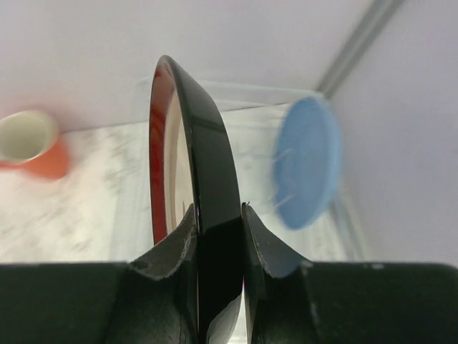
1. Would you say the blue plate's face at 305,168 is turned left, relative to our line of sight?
yes
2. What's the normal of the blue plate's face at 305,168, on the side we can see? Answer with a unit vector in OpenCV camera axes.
x=-0.98, y=-0.06, z=-0.21
